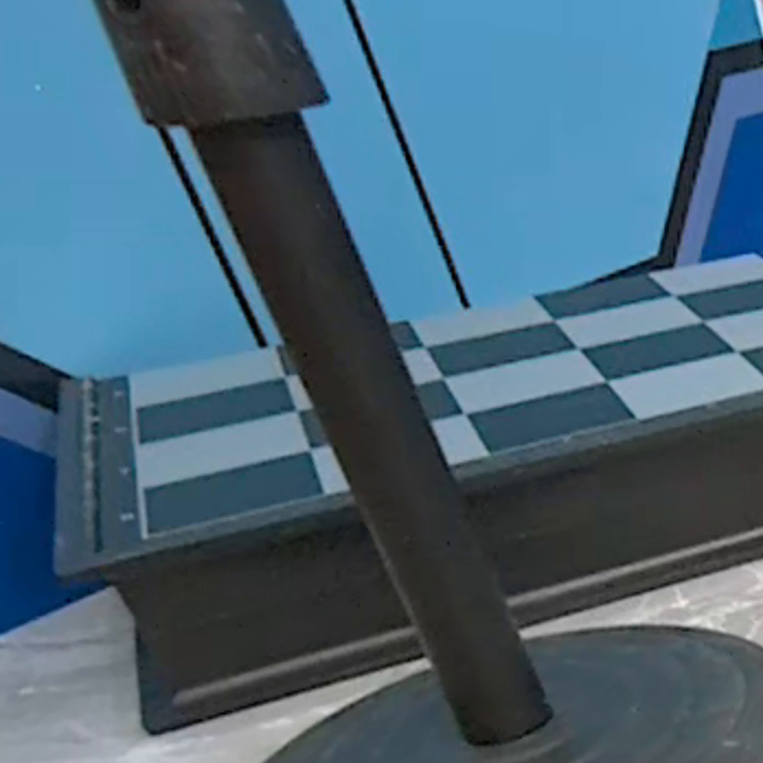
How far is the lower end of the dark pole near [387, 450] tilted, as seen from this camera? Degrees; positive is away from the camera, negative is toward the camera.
15
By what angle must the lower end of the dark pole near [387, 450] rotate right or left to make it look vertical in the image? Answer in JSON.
{"turn": "left", "degrees": 23}
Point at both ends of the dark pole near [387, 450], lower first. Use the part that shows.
[513, 738] and [244, 118]
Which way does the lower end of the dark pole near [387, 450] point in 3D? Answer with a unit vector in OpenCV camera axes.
x=0.29, y=0.93, z=0.22
